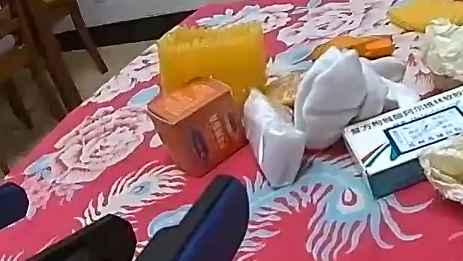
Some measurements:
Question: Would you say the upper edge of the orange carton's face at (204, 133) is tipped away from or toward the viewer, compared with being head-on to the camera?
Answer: Toward.

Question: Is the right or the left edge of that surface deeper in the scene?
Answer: Right.

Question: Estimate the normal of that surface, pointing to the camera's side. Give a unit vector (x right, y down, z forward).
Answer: (0.53, 0.25, -0.81)

